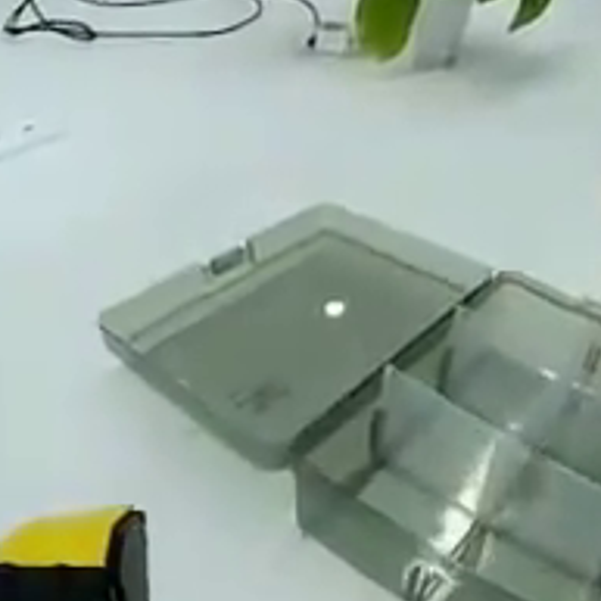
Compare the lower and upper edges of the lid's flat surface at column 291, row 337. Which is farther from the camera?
The upper edge.

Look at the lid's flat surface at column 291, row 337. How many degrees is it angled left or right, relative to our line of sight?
Right by 1°.

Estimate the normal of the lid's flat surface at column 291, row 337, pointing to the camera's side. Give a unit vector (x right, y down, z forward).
[0.03, -0.82, -0.57]

